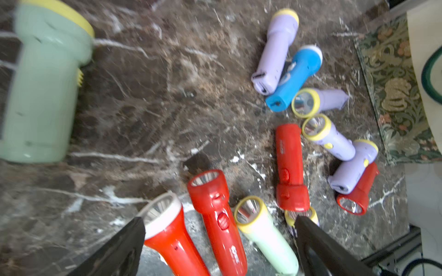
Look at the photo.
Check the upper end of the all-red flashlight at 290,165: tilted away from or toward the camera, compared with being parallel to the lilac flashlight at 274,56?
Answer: toward
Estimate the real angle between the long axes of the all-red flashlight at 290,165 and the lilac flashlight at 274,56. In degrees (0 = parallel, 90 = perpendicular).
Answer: 18 deg
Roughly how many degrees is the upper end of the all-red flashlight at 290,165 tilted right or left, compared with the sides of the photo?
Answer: 3 deg left
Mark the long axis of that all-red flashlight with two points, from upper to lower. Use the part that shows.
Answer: 288,123 and 292,211
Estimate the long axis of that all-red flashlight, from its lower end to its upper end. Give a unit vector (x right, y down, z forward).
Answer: [0.02, -0.99, 0.16]
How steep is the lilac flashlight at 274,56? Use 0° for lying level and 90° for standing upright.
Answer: 3 deg
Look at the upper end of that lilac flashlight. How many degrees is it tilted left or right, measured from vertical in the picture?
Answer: 16 deg right
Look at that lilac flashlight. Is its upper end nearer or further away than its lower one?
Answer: further away
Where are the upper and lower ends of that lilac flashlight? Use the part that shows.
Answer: 288,8 and 262,94
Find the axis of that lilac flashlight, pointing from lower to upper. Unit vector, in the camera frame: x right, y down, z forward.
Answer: [0.33, -0.93, 0.17]
